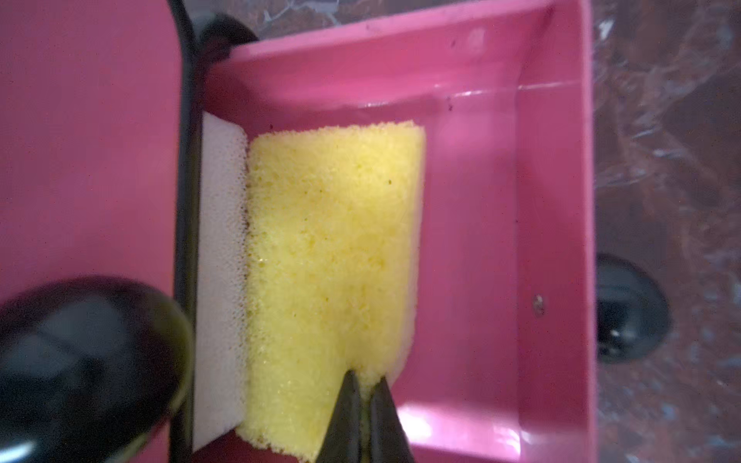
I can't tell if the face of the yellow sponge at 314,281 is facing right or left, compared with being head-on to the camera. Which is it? Left
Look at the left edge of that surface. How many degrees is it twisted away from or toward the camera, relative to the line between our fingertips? 8 degrees away
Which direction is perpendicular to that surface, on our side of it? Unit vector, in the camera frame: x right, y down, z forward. [-0.10, -0.07, -0.99]
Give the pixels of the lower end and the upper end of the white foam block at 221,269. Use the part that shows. 216,443 and 225,116
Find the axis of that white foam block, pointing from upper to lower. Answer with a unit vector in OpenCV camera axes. [-0.01, 1.00, -0.03]
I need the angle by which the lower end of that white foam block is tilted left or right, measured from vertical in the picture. 1 degree left
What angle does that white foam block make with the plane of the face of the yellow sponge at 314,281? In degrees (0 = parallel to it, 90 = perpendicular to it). 2 degrees
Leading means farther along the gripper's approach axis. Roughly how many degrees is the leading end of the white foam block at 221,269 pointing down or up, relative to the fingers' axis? 62 degrees up
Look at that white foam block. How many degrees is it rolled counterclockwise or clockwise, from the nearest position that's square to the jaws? 0 degrees
